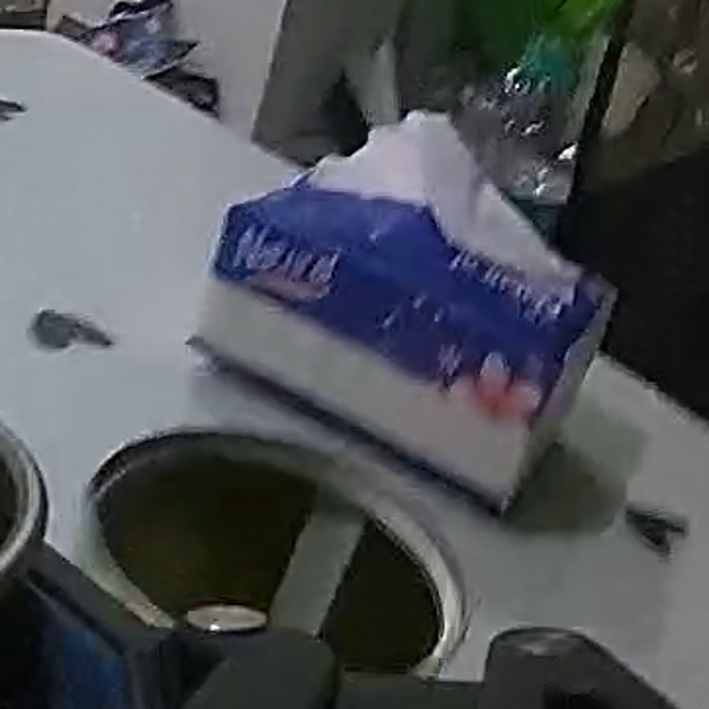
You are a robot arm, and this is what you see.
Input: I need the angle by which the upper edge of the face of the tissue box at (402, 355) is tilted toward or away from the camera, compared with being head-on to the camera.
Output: Toward by 17 degrees.
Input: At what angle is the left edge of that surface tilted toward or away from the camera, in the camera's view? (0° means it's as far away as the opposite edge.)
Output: Away by 18 degrees.
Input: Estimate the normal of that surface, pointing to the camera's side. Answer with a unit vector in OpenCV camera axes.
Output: (-0.33, 0.27, -0.90)
